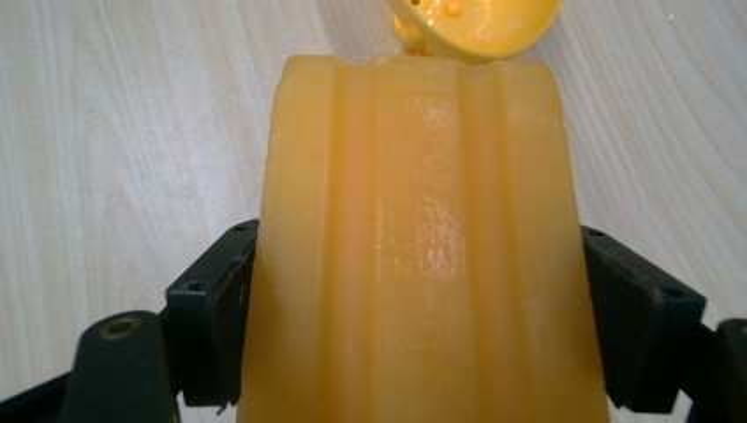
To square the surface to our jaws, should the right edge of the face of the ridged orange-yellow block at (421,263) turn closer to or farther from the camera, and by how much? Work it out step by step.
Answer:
Normal (right, down, forward): x=0.01, y=-0.26, z=-0.97
Line between the fingertips: x=1.00, y=0.01, z=0.01
Result: 0°
